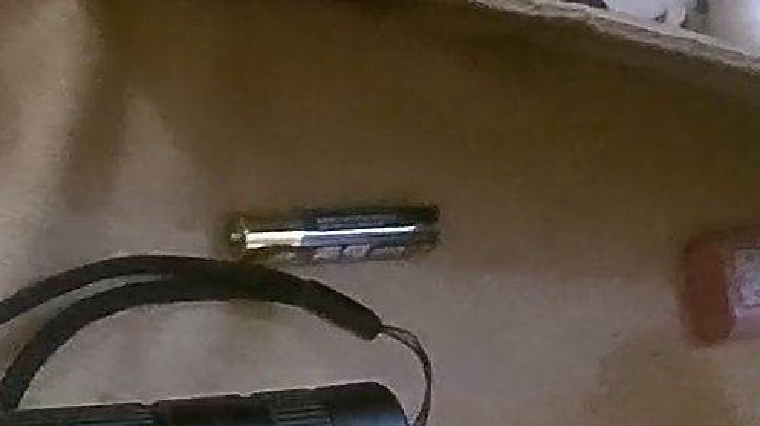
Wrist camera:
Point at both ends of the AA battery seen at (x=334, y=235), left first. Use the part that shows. (x=226, y=241) and (x=441, y=229)
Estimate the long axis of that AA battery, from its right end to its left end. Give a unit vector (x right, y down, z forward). [-0.90, 0.04, -0.44]
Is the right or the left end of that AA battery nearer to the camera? The left end
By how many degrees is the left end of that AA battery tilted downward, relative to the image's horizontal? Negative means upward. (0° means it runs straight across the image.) 3
